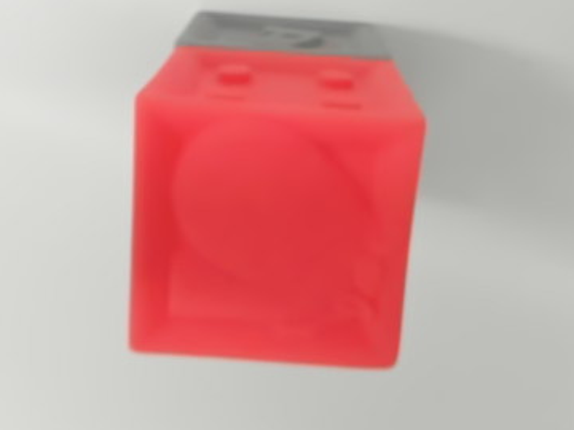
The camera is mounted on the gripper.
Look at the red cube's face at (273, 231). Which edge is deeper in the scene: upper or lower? lower
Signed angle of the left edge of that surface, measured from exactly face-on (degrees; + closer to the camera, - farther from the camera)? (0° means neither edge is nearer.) -1
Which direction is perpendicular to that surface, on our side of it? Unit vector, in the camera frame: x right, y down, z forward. x=0.00, y=0.34, z=-0.94
